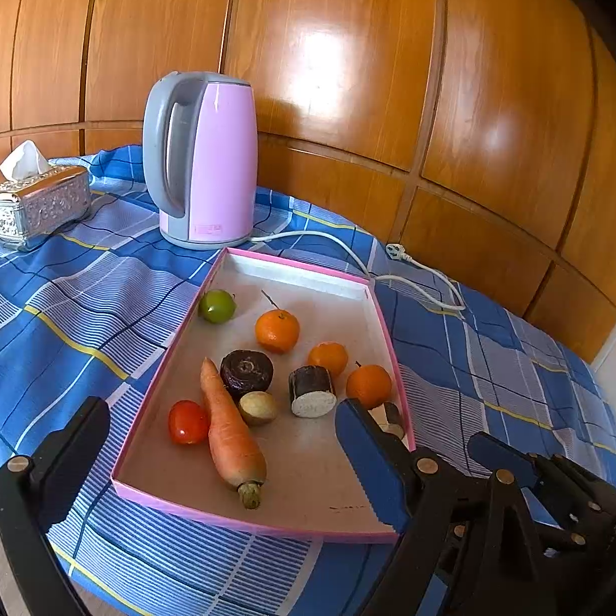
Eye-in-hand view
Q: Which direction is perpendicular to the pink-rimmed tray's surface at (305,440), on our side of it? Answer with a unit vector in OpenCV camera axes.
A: [0.30, -0.79, -0.54]
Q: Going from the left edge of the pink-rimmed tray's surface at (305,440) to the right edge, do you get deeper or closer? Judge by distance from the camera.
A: deeper
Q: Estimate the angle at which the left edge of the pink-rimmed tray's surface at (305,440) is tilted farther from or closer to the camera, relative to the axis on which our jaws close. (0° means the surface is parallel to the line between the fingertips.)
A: closer to the camera by 7 deg
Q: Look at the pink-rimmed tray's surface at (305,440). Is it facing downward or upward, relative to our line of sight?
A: upward
